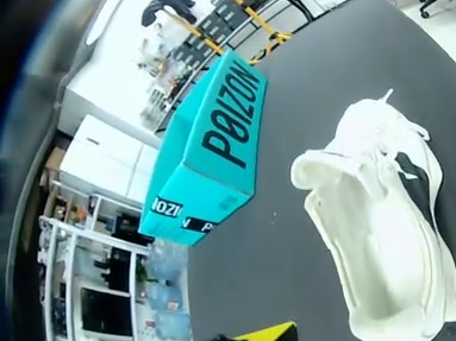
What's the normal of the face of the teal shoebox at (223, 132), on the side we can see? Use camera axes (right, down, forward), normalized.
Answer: [0.56, -0.47, -0.68]
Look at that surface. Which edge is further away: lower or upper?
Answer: Upper
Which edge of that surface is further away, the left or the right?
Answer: Right
